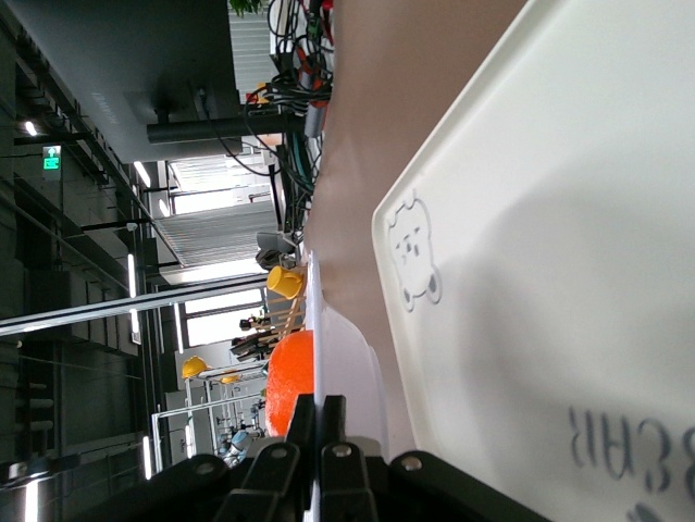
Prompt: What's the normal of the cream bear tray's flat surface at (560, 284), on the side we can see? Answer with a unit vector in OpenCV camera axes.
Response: (-0.97, 0.15, -0.21)

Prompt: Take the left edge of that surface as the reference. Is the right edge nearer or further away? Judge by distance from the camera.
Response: Nearer

